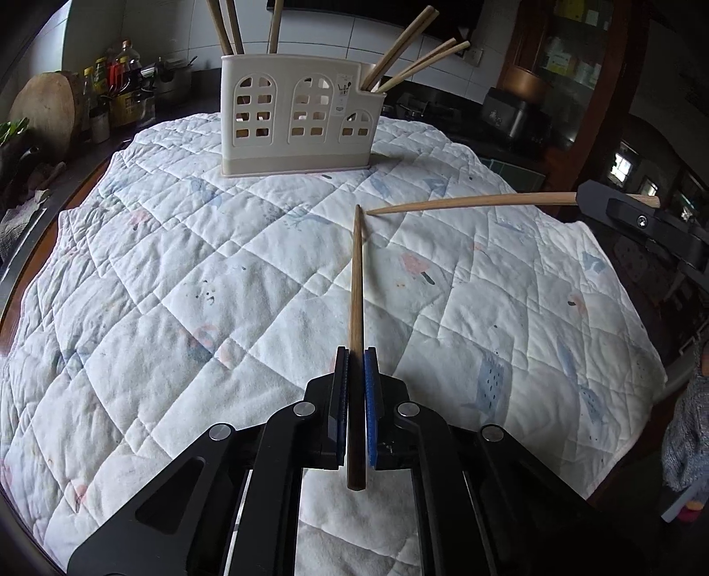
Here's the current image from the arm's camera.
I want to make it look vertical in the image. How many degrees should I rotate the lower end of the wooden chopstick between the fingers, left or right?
0°

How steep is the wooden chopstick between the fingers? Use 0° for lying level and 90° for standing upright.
11°

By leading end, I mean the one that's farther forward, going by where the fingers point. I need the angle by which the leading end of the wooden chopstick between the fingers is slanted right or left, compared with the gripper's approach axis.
Right by 1°

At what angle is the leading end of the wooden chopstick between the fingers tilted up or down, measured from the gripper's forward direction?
Up by 21°

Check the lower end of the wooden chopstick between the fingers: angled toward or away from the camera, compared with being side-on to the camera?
Toward

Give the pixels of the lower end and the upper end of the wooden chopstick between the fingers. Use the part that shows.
(355, 490) and (357, 204)

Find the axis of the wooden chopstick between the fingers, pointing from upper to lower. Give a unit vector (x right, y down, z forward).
(-0.01, 0.59, -0.80)

